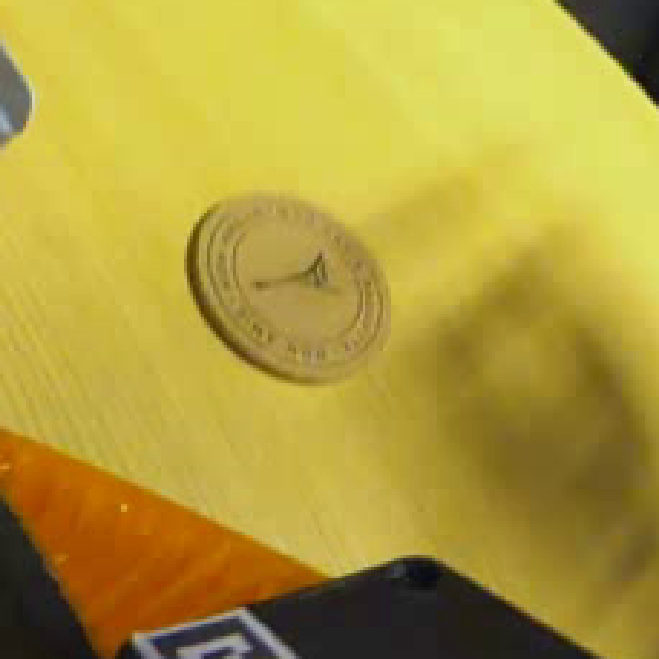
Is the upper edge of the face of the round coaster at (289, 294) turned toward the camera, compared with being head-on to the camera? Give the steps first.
Normal (right, down, forward): (0.60, -0.46, -0.65)
Result: No
